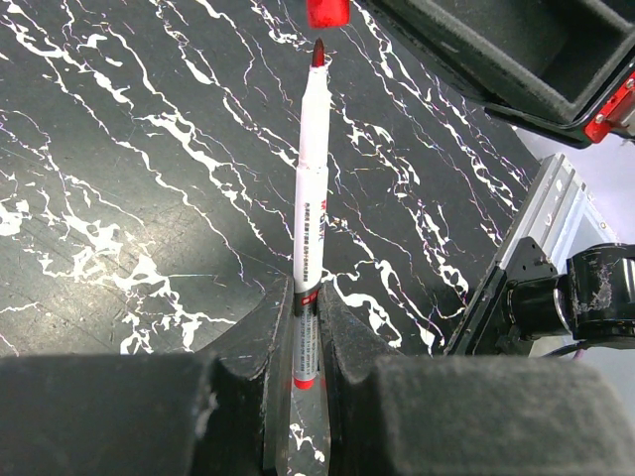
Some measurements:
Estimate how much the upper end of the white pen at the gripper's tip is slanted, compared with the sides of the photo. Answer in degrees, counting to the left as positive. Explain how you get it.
Ends: upper (320, 39); lower (302, 389)
Result: -3
